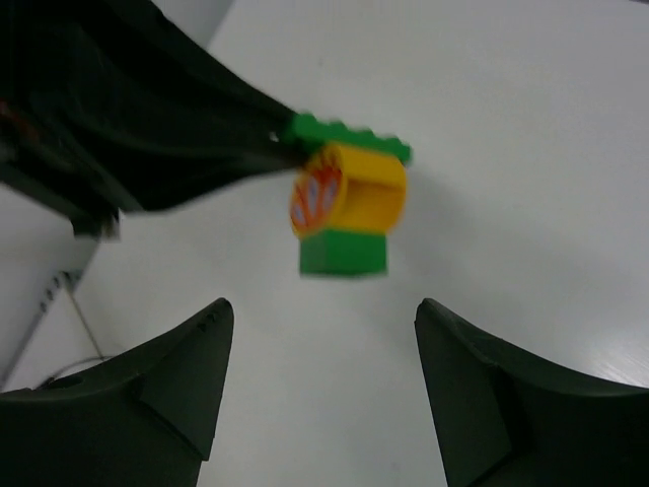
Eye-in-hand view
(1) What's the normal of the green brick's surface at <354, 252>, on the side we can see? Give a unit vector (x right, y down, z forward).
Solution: [0.36, -0.17, -0.92]
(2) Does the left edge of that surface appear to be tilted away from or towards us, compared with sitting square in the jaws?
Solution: Towards.
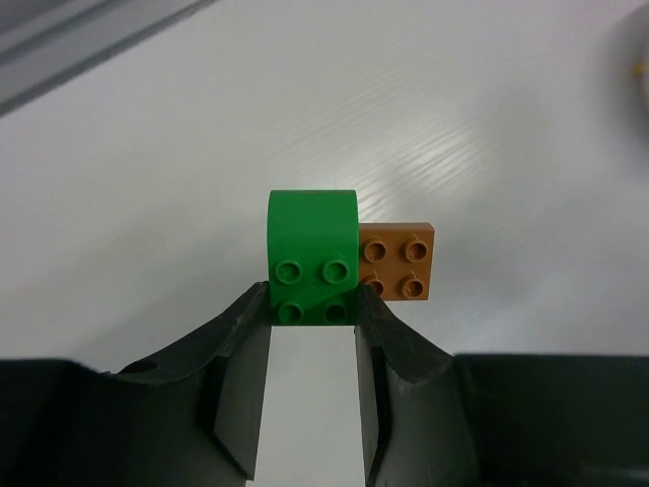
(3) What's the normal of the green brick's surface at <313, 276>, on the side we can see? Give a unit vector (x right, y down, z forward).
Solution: [0.03, 0.32, -0.95]
